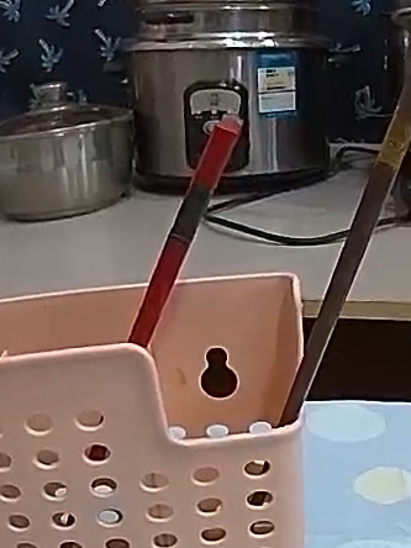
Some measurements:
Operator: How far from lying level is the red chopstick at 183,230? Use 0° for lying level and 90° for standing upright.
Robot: 63°.
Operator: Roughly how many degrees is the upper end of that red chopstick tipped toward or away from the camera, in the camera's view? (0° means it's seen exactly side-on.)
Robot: 21° toward.
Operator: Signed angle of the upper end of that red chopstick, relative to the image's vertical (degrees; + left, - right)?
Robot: -23
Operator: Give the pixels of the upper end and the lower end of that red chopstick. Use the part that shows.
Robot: 233,117 and 137,345
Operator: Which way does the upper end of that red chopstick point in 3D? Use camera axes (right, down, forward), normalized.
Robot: (0.36, -0.85, -0.39)
